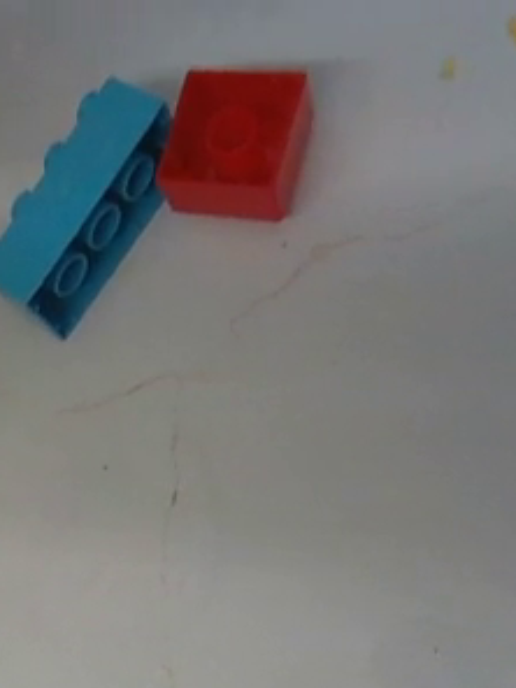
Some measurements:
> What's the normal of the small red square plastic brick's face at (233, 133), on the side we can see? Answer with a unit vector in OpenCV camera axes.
x=-0.18, y=-0.23, z=-0.96
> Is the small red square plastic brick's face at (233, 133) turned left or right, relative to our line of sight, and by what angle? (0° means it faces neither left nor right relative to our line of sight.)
14° left
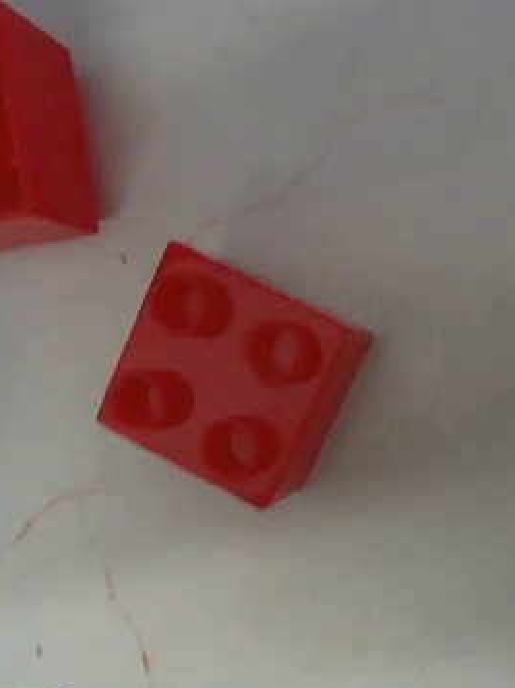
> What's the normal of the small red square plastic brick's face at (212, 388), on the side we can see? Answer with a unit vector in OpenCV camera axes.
x=-0.32, y=-0.05, z=-0.95
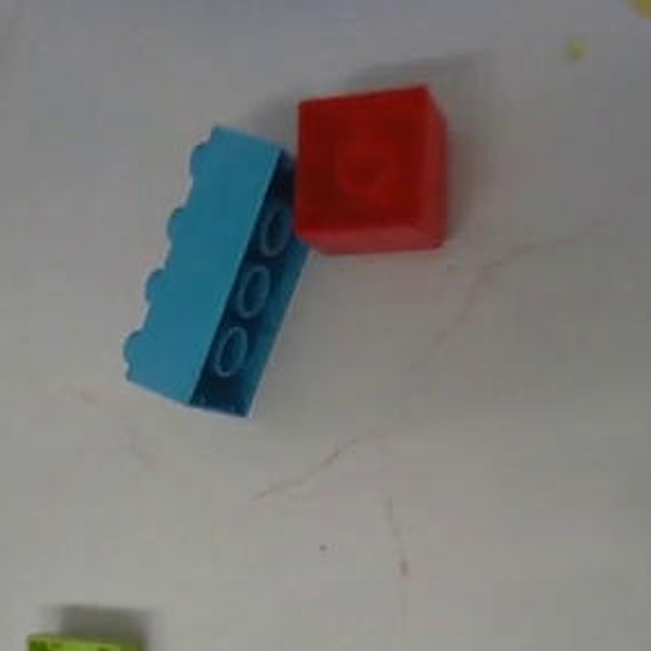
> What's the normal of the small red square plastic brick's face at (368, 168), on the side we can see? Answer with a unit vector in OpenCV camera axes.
x=-0.34, y=-0.09, z=-0.94
